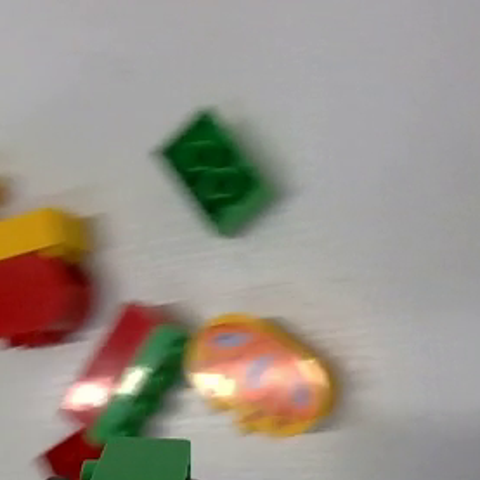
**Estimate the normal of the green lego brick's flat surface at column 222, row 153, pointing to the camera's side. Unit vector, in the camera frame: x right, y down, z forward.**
[-0.29, -0.10, -0.95]

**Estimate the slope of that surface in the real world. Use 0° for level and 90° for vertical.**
5 degrees.

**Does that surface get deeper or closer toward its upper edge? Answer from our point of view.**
Deeper.

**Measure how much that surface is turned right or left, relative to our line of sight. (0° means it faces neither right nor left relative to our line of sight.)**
Left by 19 degrees.

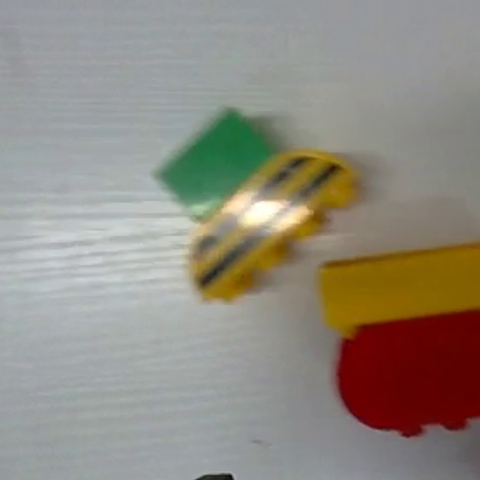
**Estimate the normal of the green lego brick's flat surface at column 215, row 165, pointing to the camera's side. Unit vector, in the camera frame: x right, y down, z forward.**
[-0.18, 0.03, -0.98]

